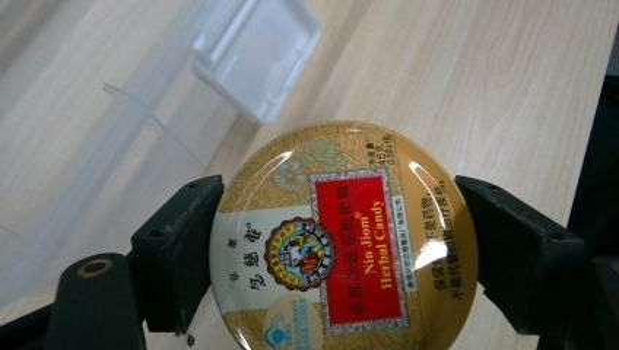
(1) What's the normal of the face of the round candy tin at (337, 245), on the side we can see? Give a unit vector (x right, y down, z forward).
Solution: (-0.01, -0.15, -0.99)
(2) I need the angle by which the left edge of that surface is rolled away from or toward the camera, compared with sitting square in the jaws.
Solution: 0 degrees
